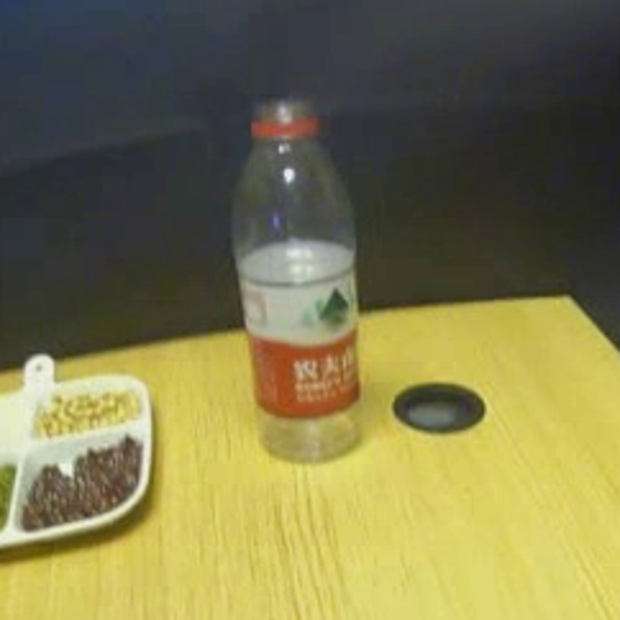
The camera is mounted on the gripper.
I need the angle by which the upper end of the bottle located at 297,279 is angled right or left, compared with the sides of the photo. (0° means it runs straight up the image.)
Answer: 5° left.
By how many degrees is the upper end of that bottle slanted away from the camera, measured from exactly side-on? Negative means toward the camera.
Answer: -13
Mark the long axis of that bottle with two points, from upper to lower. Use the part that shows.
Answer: 279,100 and 313,460
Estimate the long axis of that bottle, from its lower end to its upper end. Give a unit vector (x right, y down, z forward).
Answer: (-0.07, -0.97, -0.25)
